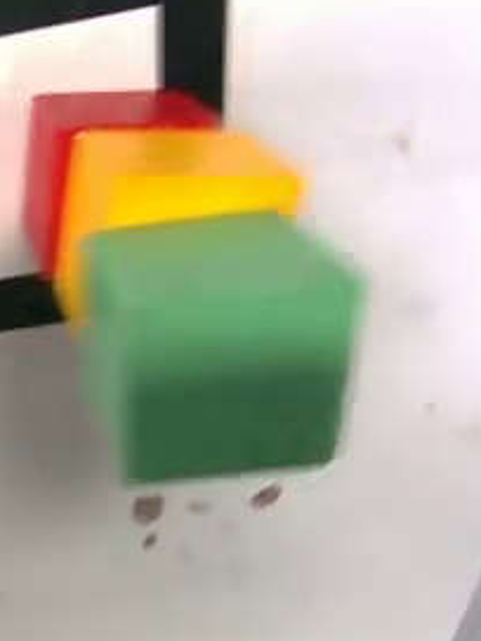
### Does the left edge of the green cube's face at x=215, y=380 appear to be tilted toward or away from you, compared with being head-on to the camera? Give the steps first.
Normal (right, down, forward): x=0.36, y=0.34, z=-0.87
Result: toward

